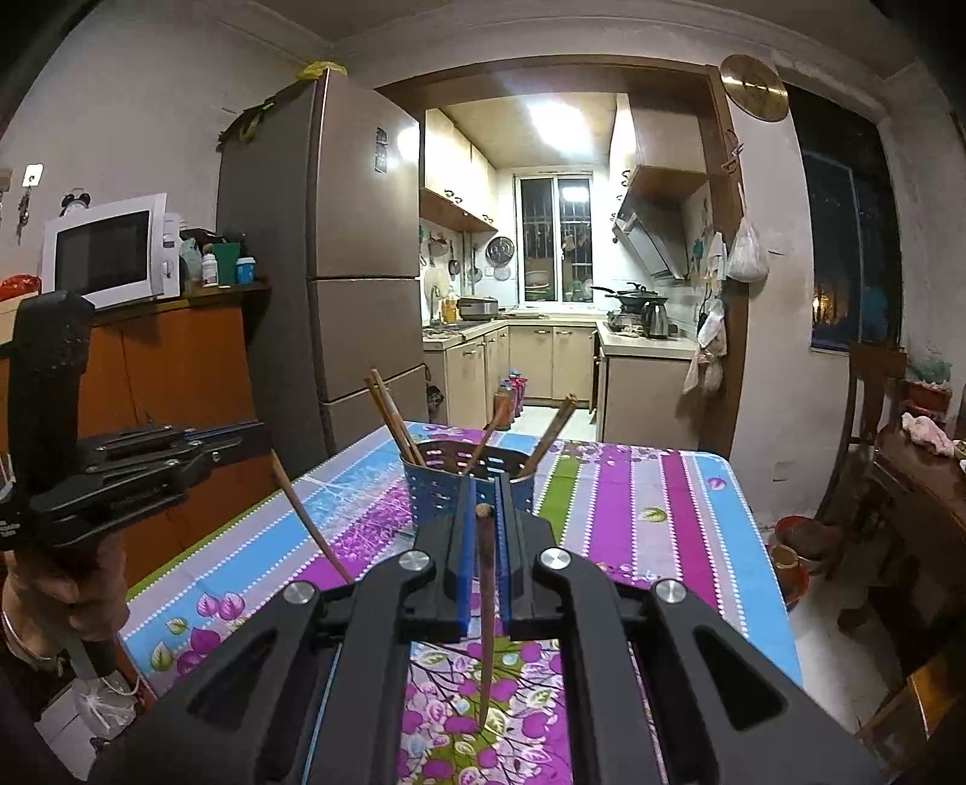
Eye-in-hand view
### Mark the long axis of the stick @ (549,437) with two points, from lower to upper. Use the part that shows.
(521,478) and (575,396)

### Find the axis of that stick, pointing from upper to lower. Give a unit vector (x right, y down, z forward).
[-0.49, 0.84, 0.23]

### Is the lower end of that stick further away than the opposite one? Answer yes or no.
yes

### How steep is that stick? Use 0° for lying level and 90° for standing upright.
59 degrees

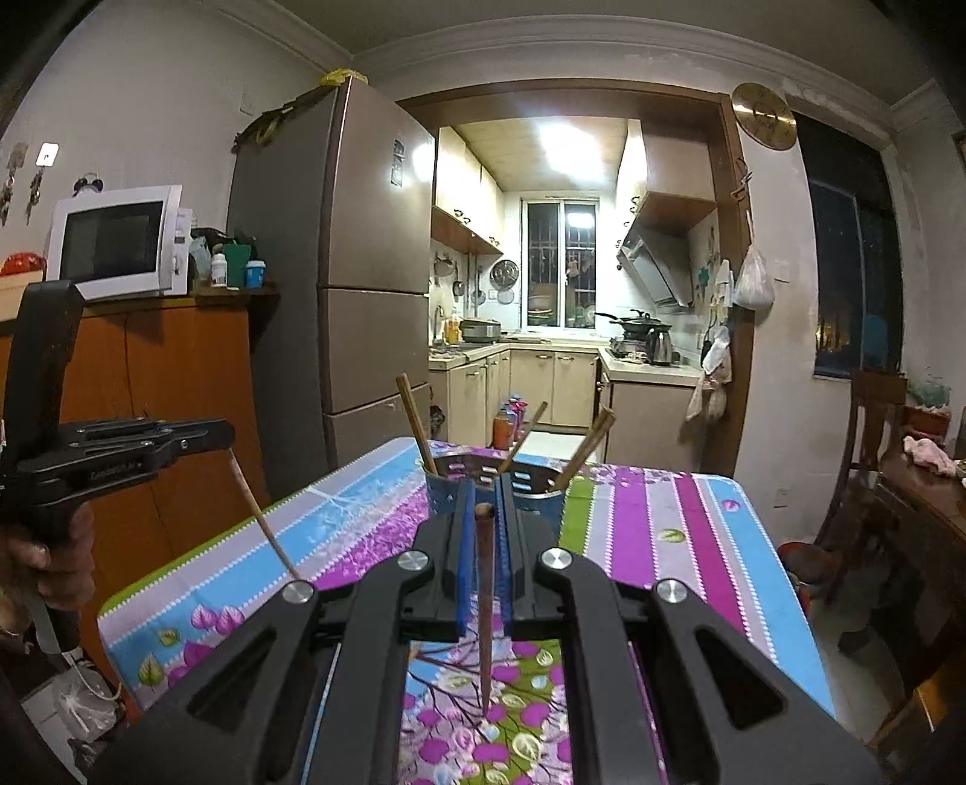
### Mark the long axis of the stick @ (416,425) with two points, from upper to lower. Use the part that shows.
(399,374) and (433,475)

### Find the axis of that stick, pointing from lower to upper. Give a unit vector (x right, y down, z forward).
[-0.27, -0.95, -0.17]

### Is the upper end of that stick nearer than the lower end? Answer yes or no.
yes

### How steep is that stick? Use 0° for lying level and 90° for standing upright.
73 degrees

